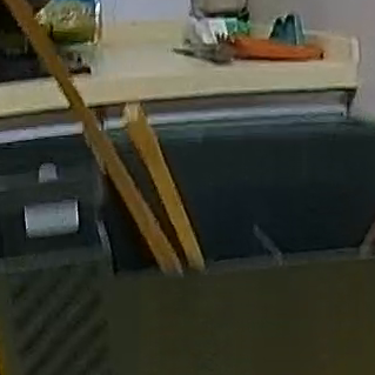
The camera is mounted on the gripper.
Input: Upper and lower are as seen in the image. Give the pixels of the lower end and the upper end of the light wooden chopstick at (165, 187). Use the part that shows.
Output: (201, 270) and (129, 104)
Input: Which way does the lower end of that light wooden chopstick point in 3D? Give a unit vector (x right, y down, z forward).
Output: x=0.28, y=0.70, z=0.66
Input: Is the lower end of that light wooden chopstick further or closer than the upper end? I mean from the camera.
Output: further
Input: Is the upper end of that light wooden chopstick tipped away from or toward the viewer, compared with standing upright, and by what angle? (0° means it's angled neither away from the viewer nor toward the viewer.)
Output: toward by 26°
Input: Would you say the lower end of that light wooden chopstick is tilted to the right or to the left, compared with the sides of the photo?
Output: right
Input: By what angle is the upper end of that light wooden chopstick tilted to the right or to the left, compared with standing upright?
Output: left by 17°
